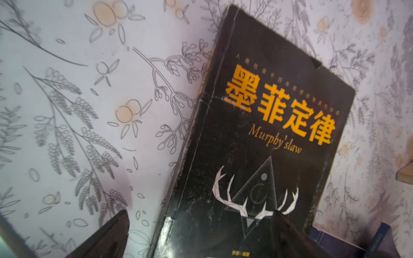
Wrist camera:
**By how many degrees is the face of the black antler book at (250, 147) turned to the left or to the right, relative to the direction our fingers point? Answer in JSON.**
{"direction": "right", "degrees": 17}

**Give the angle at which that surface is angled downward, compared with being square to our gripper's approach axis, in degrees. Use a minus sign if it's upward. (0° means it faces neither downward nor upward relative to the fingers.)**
-19

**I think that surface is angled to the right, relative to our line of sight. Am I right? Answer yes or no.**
yes

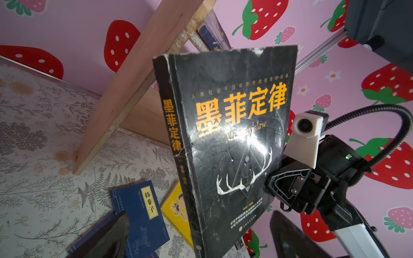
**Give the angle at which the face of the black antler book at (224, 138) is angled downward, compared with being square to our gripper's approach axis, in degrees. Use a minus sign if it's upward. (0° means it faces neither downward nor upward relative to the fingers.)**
-10

